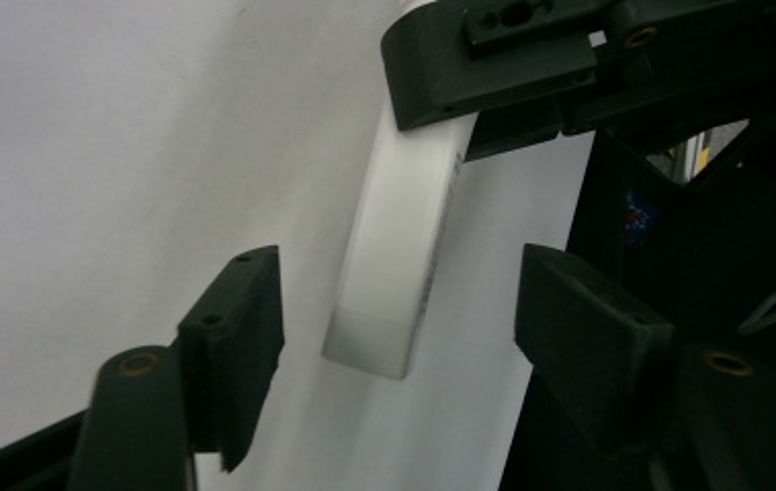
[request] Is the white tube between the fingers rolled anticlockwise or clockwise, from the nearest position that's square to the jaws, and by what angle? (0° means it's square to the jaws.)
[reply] Clockwise by 14 deg
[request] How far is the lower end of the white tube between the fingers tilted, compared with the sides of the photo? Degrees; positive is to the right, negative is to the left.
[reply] -13
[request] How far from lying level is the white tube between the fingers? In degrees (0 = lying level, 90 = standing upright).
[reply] 11 deg
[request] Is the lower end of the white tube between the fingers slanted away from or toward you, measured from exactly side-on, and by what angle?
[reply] Toward by 2 deg
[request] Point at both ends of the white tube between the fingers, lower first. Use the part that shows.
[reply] (364, 370) and (426, 104)
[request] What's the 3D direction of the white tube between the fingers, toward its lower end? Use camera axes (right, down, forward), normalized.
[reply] x=-0.22, y=0.97, z=-0.01
